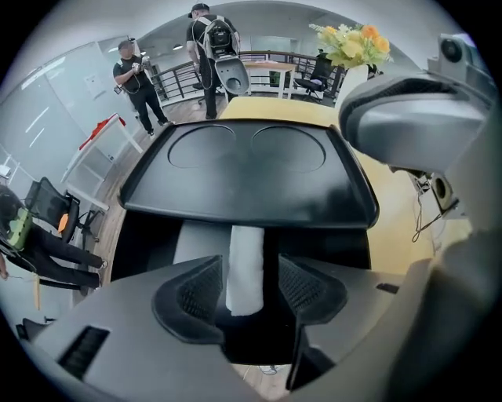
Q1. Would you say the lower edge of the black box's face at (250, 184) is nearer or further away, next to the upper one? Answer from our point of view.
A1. Nearer

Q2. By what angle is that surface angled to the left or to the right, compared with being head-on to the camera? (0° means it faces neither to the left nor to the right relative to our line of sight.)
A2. 0°

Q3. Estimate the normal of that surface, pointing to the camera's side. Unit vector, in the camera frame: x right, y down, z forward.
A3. (0.00, -0.45, -0.89)

